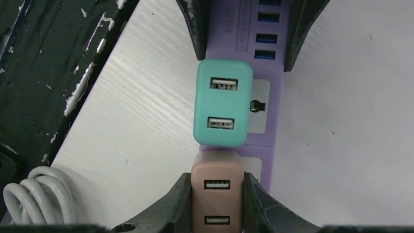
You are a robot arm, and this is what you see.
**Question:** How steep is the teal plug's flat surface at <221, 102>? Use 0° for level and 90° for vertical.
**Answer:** 6°

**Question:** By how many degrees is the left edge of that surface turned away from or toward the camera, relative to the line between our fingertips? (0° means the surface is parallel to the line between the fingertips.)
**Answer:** toward the camera by 2°

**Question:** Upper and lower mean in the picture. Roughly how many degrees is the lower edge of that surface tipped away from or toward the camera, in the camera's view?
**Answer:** 0°

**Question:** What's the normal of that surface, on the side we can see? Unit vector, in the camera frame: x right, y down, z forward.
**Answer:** (-0.02, 0.04, -1.00)

